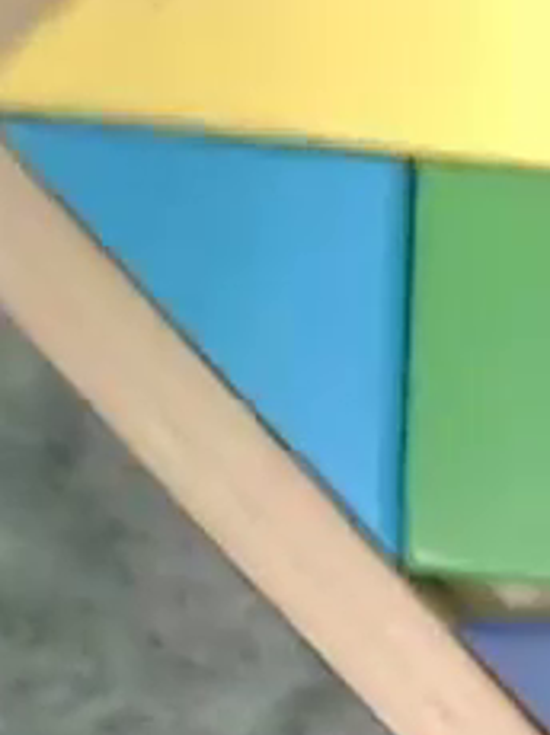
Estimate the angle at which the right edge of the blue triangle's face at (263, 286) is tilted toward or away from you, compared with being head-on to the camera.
26° toward me
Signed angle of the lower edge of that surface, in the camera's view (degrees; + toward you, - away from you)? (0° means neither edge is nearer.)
3
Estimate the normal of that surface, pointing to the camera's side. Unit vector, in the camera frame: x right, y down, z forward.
x=-0.44, y=0.00, z=-0.90
